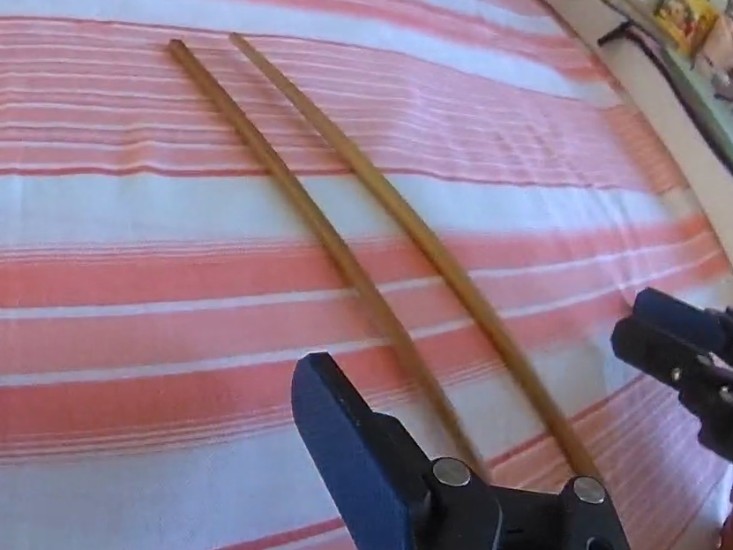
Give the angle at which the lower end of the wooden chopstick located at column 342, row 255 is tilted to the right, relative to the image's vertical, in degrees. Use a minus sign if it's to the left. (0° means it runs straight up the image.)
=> 35
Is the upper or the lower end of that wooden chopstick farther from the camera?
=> Upper.
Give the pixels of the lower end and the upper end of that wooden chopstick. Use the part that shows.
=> column 485, row 483 and column 170, row 41
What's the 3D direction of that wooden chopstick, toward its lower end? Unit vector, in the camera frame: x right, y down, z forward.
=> x=0.59, y=0.80, z=-0.13
